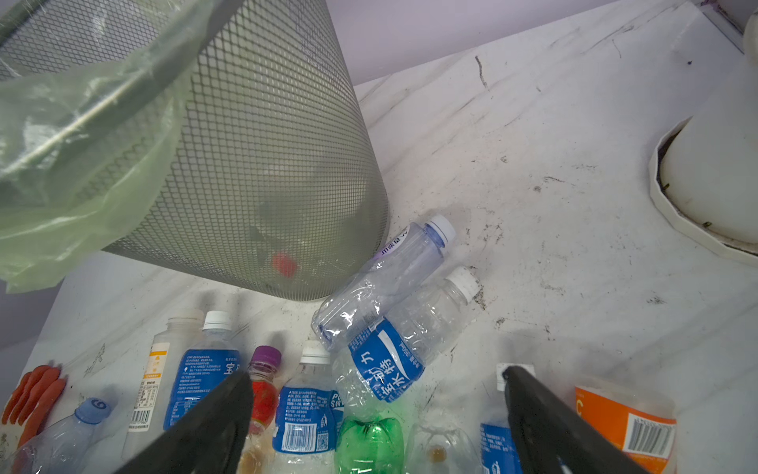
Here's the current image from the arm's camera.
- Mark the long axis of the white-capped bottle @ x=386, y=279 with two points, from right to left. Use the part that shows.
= x=449, y=221 and x=320, y=340
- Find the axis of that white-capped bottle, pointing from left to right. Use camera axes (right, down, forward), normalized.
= (0.76, -0.64, 0.06)
